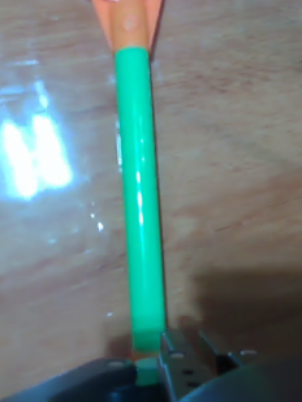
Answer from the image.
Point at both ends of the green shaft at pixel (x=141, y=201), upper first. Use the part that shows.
(x=133, y=47) and (x=150, y=353)
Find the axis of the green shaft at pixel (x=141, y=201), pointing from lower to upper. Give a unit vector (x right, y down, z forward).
x=-0.06, y=-1.00, z=0.05
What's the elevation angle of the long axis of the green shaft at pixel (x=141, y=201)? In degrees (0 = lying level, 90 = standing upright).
2 deg
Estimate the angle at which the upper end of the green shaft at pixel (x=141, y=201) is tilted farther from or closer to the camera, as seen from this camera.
3 deg farther from the camera
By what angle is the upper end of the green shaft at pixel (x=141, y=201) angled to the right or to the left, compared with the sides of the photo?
3 deg to the left
